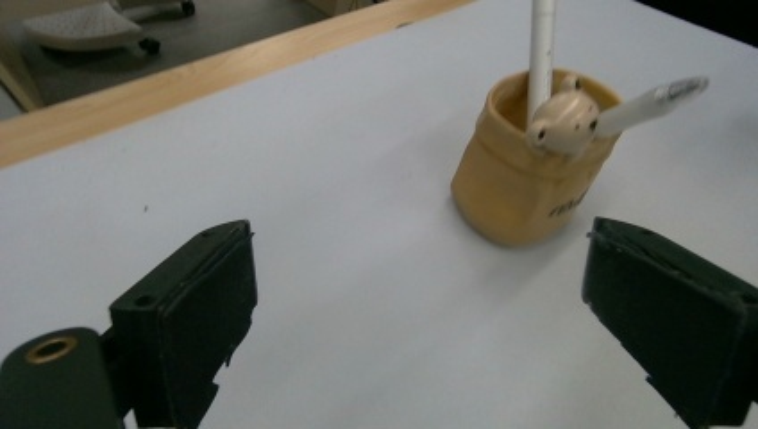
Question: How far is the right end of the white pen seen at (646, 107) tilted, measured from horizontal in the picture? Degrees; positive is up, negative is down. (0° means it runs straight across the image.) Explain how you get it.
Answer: Ends: right (707, 80); left (593, 130)
Result: 23

